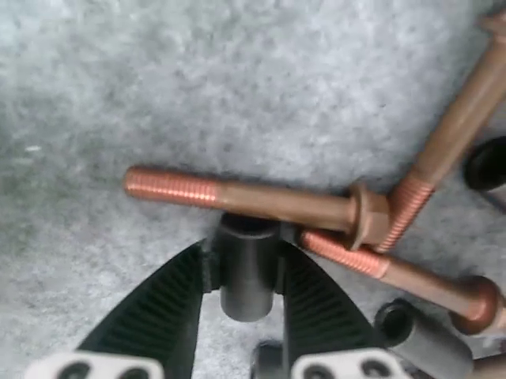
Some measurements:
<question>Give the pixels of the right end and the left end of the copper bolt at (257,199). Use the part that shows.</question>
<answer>(388,223) and (124,176)</answer>
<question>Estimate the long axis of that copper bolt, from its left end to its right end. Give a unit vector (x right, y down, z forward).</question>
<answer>x=0.98, y=0.18, z=0.07</answer>
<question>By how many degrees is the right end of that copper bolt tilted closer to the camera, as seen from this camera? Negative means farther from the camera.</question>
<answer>-6</answer>
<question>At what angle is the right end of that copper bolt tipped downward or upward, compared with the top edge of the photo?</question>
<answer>10 degrees downward</answer>
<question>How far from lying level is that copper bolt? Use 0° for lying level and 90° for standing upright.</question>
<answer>1 degree</answer>
